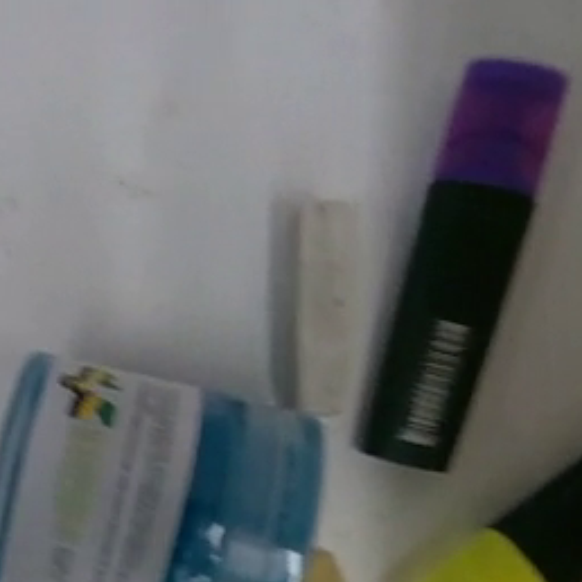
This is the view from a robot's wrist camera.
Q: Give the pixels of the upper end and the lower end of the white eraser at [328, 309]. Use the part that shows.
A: [332, 200] and [324, 413]
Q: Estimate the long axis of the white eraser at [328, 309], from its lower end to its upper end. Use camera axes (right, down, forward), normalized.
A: [0.00, -0.98, 0.22]
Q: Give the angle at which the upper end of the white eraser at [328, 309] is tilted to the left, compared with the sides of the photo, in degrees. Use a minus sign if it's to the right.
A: -2
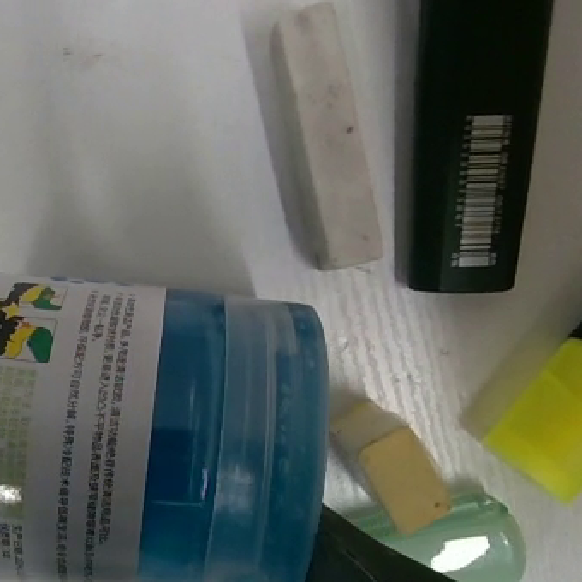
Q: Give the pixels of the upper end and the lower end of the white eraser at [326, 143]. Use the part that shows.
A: [299, 7] and [350, 265]
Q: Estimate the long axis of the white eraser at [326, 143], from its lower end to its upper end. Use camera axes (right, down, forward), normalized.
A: [-0.22, -0.97, -0.10]
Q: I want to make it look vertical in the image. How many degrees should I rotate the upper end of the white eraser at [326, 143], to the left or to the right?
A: turn it 11 deg right
